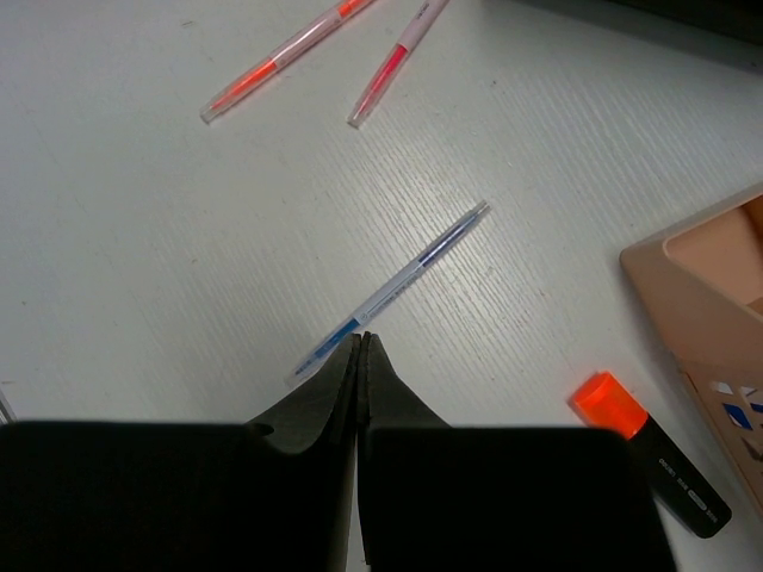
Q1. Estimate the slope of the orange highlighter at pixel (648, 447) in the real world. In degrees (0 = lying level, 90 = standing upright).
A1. 1 degree

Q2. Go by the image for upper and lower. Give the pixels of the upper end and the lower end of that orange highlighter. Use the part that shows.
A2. (589, 379) and (721, 529)

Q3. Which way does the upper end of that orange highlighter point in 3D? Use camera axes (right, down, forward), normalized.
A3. [-0.66, -0.75, 0.04]

